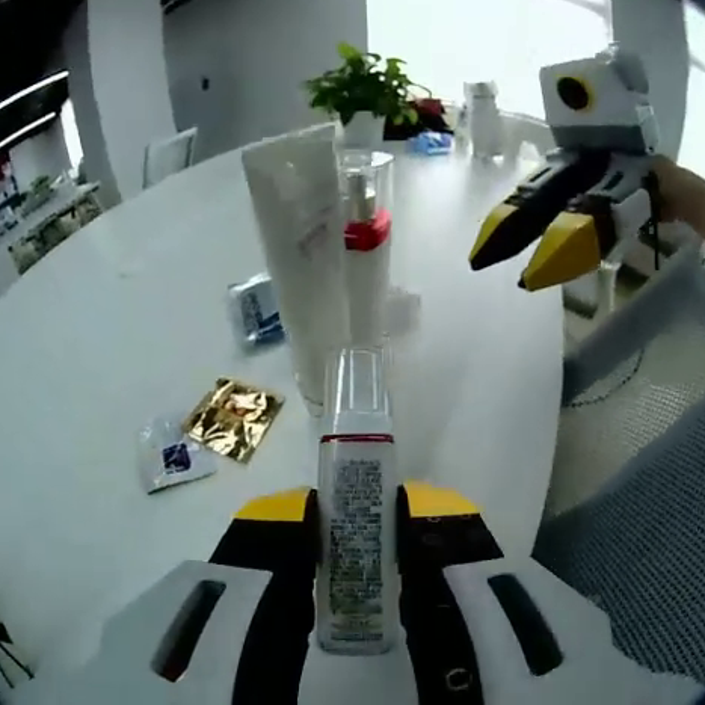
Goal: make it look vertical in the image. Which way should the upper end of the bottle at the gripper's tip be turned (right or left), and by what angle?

0 degrees.

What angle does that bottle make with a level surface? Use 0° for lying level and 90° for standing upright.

10 degrees.

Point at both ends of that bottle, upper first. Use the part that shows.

(x=355, y=347) and (x=357, y=654)

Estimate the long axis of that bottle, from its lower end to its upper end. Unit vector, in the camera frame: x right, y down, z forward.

[-0.01, -0.85, 0.53]

